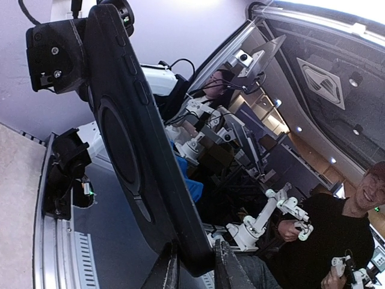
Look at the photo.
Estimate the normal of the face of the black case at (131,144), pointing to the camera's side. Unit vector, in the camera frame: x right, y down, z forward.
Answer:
x=-0.76, y=0.28, z=-0.59
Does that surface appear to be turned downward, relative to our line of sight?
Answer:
Yes.
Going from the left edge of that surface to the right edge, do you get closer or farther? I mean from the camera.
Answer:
Closer.
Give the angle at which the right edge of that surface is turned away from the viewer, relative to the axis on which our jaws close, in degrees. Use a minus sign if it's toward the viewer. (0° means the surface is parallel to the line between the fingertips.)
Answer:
-49
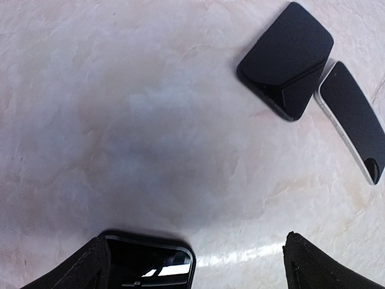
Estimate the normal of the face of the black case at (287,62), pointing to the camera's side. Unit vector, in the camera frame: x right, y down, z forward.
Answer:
x=0.18, y=-0.11, z=-0.98
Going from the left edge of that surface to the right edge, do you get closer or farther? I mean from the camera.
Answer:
Farther.
